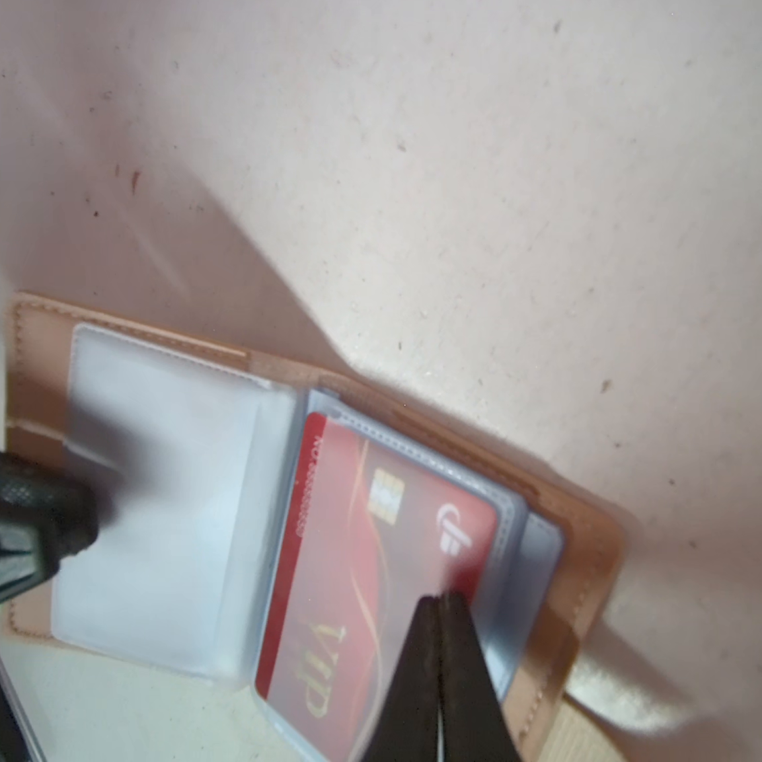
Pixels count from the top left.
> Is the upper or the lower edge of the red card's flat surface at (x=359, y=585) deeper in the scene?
Lower.
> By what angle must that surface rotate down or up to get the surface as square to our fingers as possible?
Turn it down by 20°.
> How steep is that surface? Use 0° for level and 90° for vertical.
4°.
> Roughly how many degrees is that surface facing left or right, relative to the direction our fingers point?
Left by 26°.
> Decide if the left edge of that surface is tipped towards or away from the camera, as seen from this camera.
Away.
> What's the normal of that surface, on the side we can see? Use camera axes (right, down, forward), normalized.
[-0.52, 0.14, -0.84]
